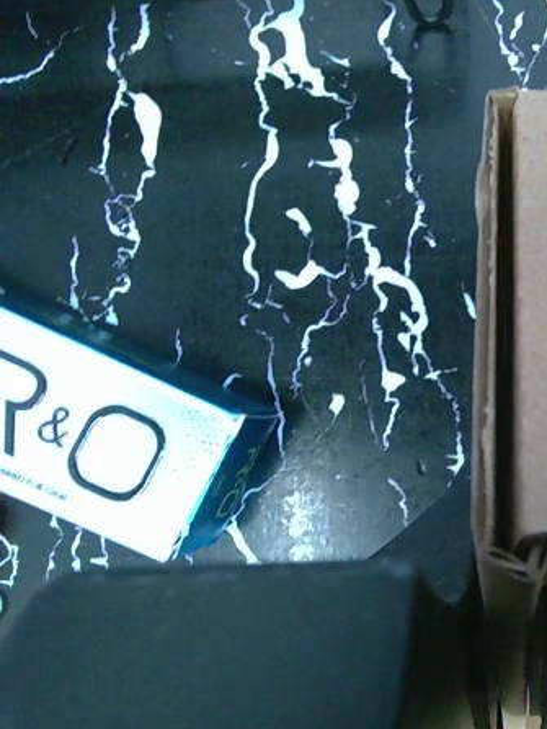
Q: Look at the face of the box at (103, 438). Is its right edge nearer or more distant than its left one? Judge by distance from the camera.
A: nearer
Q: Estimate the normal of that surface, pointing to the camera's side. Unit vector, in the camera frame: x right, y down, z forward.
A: [-0.26, -0.10, -0.96]
